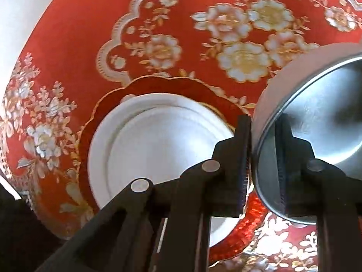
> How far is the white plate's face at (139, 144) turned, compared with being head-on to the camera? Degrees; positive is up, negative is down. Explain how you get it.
Normal (right, down, forward): [-0.01, 0.06, -1.00]
Result: -6
